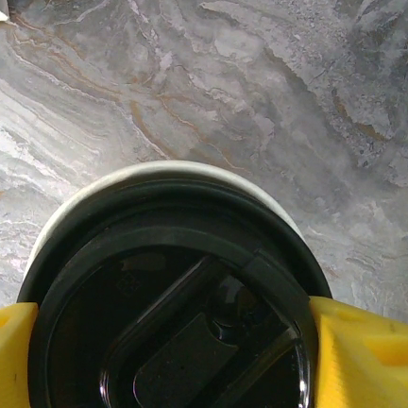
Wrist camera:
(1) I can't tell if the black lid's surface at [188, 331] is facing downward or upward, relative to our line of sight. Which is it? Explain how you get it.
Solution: Normal (right, down, forward): [0.01, 0.07, -1.00]
Result: Downward.
